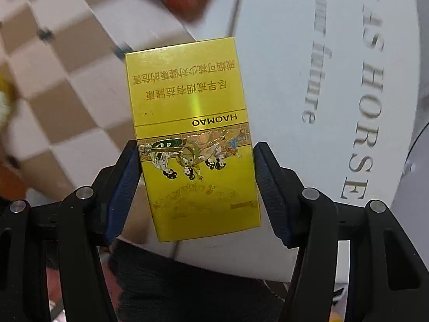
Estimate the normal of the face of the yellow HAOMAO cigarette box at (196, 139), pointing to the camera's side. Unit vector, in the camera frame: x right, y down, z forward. (0.13, 0.15, -0.98)
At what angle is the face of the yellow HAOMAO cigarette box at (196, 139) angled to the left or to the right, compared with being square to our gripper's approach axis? Right by 4 deg.
